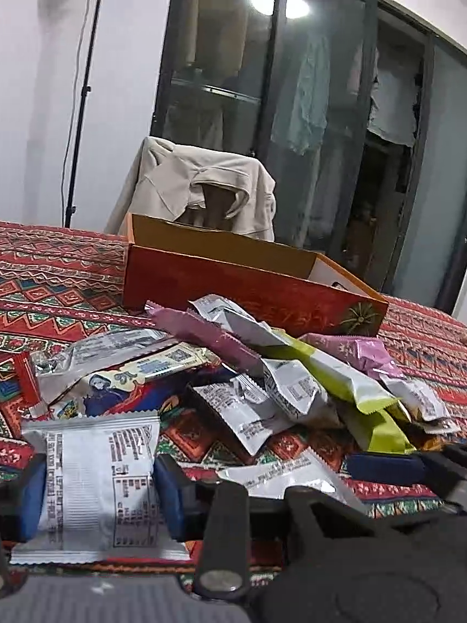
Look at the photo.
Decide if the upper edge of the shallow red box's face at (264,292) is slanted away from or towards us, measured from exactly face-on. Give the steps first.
Normal (right, down, forward): x=0.22, y=0.43, z=-0.87
Result: Towards us
